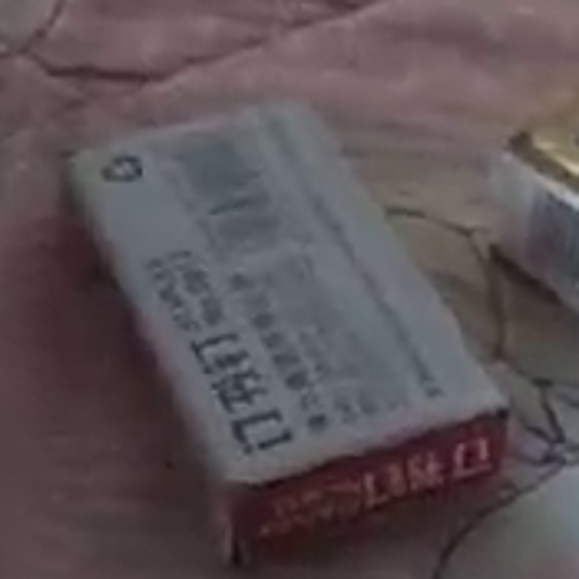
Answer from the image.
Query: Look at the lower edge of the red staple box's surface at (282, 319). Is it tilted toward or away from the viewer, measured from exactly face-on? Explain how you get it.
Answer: Normal (right, down, forward): (-0.02, -0.72, -0.69)
Result: toward
